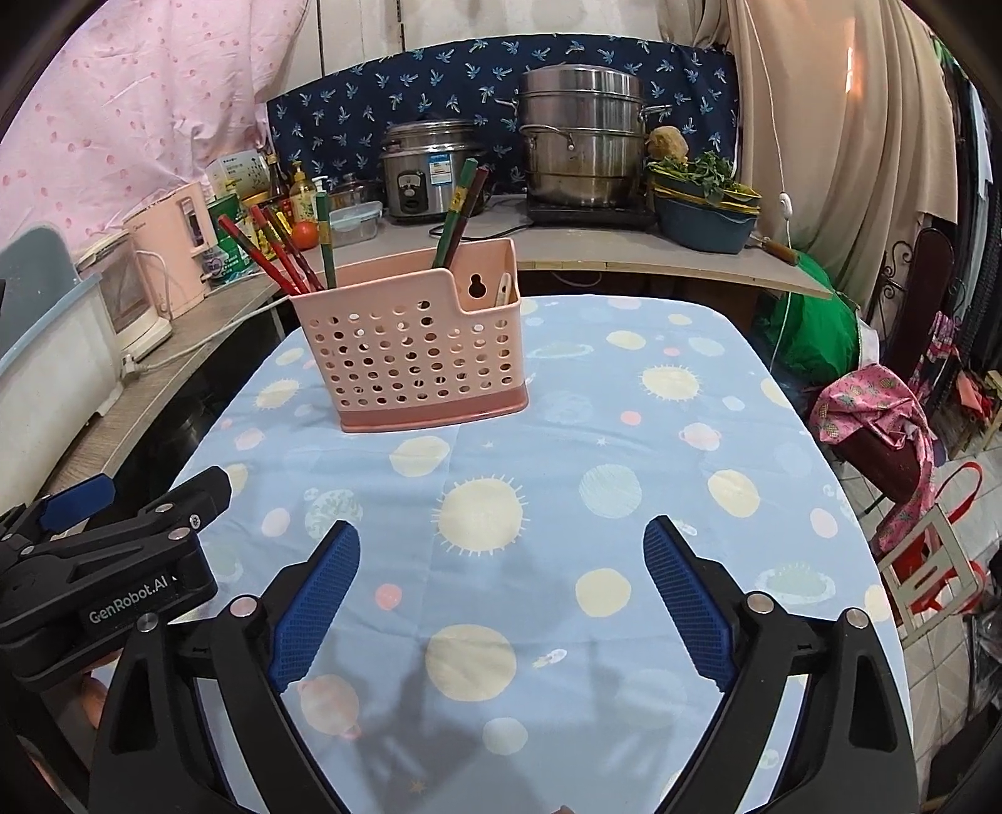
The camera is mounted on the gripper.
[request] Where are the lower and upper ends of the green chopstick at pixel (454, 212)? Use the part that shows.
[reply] (436, 268) and (473, 158)
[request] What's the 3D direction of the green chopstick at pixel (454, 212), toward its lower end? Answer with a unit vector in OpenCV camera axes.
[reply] (-0.33, 0.73, 0.60)
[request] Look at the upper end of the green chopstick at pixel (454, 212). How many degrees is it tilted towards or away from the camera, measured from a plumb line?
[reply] 3 degrees towards the camera
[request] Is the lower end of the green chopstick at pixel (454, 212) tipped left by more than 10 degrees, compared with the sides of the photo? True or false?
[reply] True
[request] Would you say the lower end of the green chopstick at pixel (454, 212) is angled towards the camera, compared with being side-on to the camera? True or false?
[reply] False
